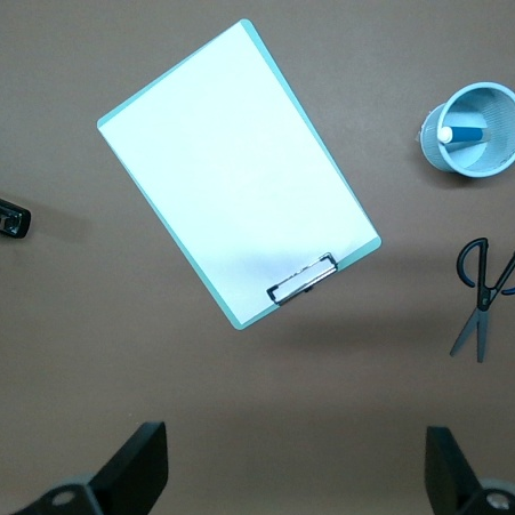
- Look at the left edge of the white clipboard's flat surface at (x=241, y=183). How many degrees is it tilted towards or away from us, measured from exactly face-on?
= 12° away
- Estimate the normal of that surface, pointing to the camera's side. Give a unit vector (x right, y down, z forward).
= [-0.18, 0.16, -0.97]
